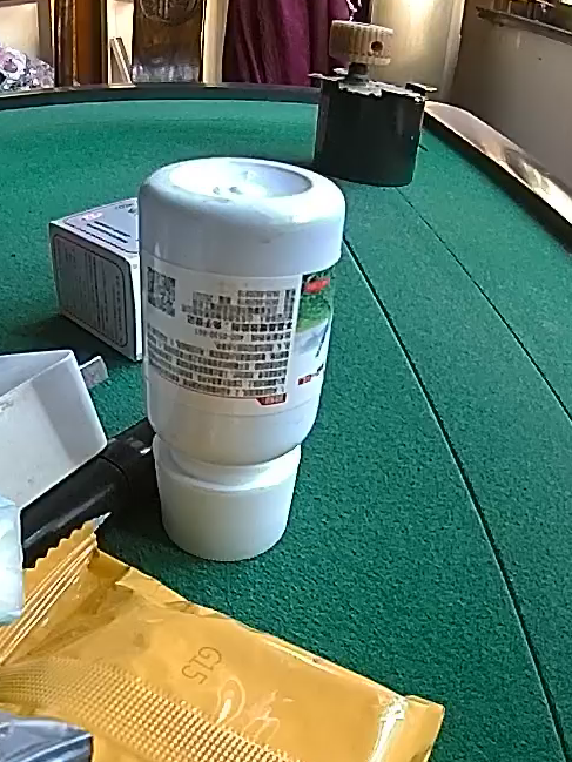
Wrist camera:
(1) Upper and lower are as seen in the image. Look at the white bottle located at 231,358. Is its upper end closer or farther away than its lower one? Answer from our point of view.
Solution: Closer
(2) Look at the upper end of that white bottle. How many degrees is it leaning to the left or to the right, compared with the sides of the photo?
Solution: 3 degrees right
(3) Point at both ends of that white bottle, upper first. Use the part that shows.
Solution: 240,158 and 219,560
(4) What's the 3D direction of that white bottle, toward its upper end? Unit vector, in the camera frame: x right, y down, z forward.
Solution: (0.10, -0.84, -0.53)
